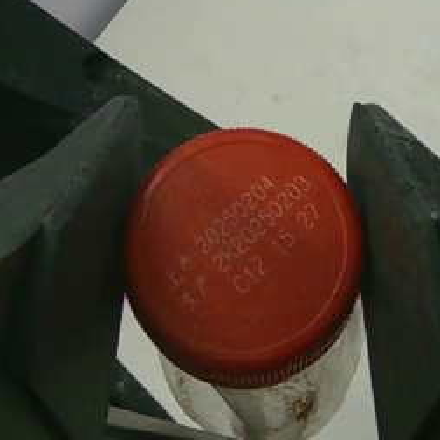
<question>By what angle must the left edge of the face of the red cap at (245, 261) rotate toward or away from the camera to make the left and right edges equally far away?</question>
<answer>Turn it 3° toward the camera</answer>
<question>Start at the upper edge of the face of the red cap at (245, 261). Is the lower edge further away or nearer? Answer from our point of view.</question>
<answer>Nearer</answer>
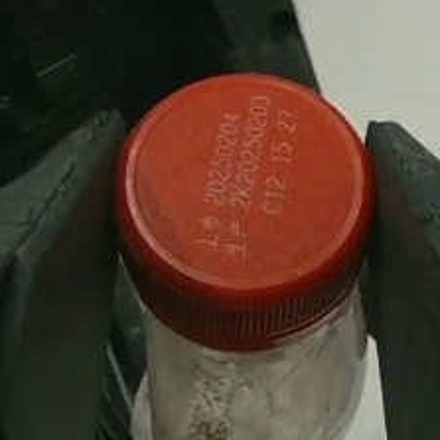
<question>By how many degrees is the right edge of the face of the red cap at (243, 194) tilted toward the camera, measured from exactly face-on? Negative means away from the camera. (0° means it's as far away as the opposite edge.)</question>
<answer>1</answer>
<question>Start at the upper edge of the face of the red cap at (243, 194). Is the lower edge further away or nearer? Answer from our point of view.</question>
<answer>Nearer</answer>
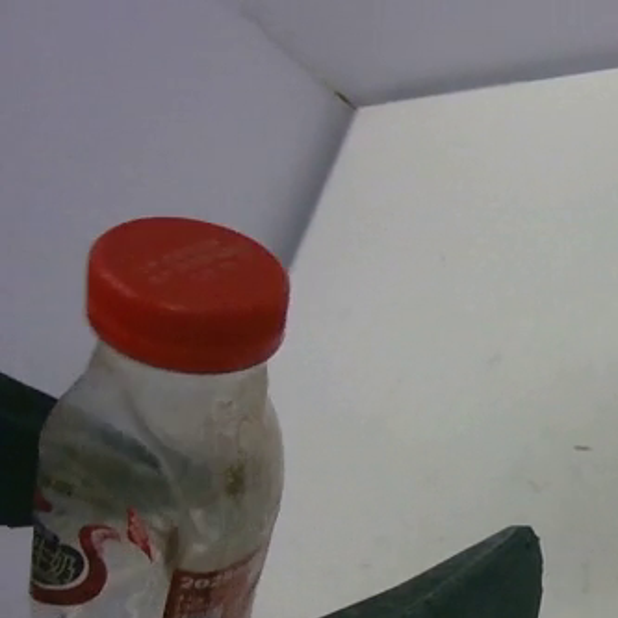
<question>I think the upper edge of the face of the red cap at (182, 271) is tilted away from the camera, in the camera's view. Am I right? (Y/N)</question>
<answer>Y</answer>
